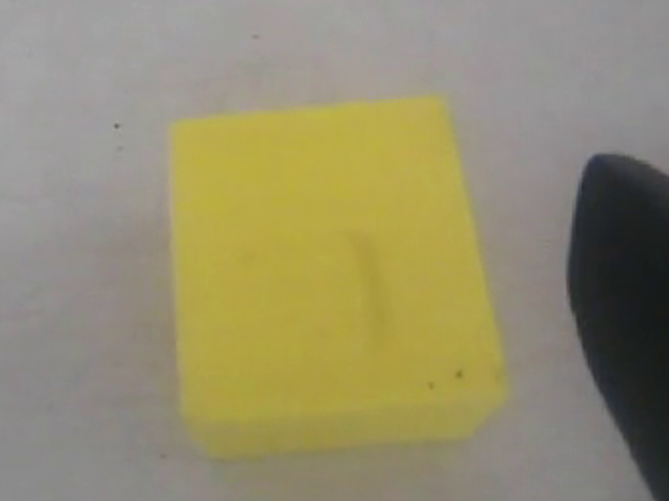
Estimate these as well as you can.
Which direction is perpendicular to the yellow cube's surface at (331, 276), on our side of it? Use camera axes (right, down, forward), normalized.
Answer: (0.03, -0.28, -0.96)
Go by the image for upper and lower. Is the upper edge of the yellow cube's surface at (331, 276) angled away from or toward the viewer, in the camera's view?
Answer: away from the viewer
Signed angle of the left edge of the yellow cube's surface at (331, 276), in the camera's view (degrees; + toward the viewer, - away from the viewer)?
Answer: 1
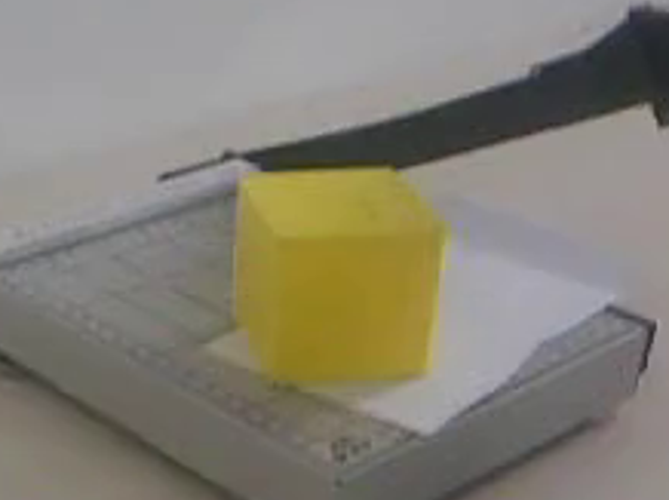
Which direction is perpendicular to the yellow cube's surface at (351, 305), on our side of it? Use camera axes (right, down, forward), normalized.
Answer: (0.26, 0.40, -0.88)
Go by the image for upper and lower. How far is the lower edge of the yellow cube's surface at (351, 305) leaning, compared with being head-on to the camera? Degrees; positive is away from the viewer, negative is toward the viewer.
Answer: 27
